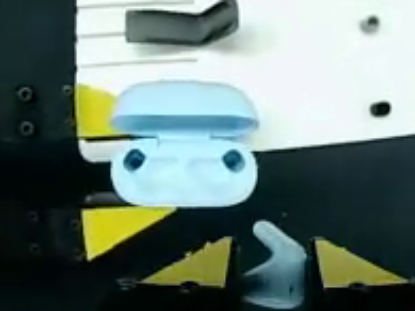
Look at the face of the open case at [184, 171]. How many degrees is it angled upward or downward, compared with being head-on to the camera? 4° downward
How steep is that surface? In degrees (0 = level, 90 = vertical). 1°
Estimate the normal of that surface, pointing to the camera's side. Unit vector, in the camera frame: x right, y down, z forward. [0.04, 0.03, -1.00]
